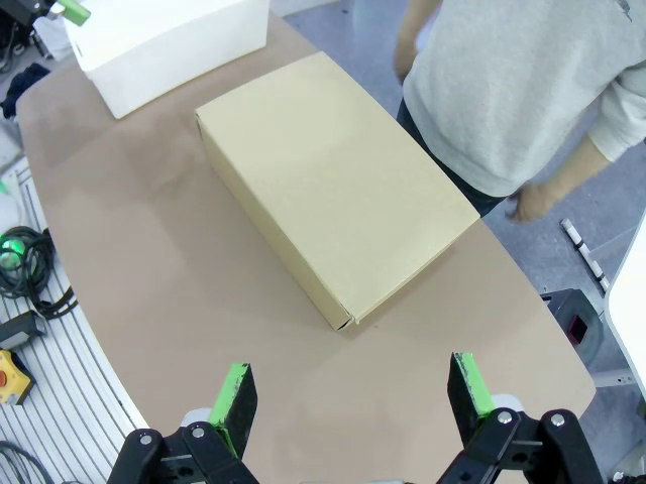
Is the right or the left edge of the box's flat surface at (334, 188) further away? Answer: right
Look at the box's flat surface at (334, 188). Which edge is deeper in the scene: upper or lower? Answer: upper
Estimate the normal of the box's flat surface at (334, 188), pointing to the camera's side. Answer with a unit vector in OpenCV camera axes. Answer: [0.10, -0.33, -0.94]
